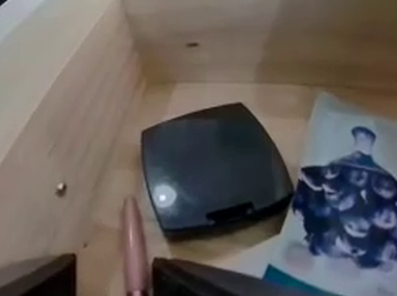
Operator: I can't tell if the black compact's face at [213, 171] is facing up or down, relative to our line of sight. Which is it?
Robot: Up
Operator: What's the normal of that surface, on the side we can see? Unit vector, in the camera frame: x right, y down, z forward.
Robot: x=-0.08, y=-0.56, z=-0.82
